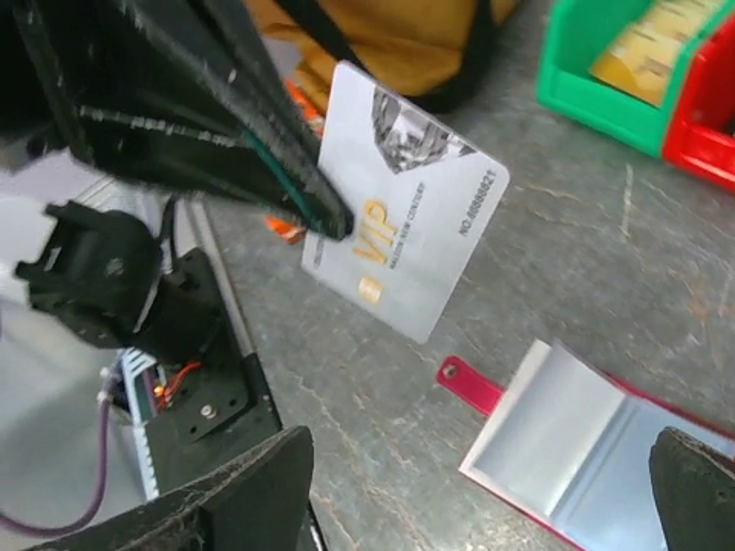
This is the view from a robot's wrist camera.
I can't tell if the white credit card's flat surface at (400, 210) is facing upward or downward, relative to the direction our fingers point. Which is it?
Up
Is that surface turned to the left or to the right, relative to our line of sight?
Left
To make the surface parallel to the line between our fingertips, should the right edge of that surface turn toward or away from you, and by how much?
Turn it away from me by 28 degrees
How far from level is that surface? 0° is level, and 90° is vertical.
58 degrees
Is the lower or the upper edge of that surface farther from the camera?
Lower
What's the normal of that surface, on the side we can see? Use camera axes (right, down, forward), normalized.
(-0.59, 0.46, -0.66)
